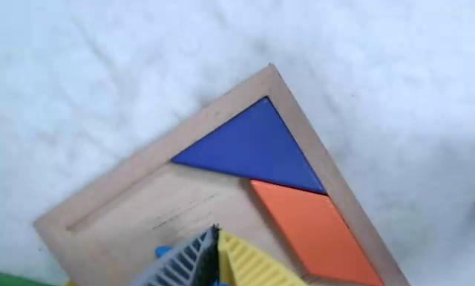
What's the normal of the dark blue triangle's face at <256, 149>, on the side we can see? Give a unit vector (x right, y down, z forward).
(0.04, -0.04, -1.00)

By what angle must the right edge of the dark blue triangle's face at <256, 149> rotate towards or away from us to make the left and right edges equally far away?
Turn it towards us by 6°

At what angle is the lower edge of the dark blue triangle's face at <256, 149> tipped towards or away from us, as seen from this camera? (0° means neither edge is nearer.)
Towards by 1°

